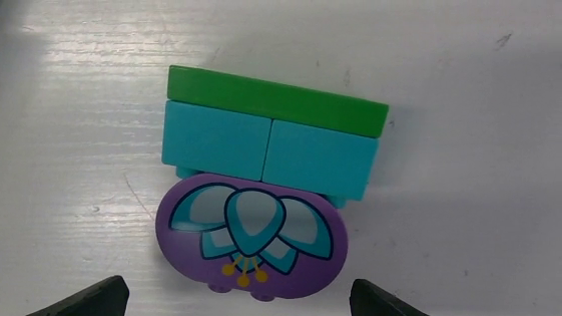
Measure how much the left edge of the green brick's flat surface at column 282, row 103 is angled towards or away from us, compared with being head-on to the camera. 0 deg
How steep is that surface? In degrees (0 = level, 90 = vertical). 2 deg
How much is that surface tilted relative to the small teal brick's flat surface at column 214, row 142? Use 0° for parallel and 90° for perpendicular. 0 deg
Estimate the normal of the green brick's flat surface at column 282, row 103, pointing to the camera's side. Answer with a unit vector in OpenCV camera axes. x=0.00, y=0.13, z=-0.99
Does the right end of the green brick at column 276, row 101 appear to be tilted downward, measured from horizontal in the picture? Yes
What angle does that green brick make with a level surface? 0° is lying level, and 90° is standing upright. 0 deg
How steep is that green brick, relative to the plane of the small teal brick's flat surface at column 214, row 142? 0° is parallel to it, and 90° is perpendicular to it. 0 deg
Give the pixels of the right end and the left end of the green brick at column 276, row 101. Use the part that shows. column 384, row 123 and column 168, row 81
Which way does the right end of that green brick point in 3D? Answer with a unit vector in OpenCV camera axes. x=0.98, y=0.20, z=0.03
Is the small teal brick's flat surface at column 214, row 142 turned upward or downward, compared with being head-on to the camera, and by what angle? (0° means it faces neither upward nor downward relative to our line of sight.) 5 deg down
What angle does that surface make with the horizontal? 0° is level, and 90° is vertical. 2 deg
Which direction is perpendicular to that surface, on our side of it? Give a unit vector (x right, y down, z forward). x=0.00, y=0.13, z=-0.99
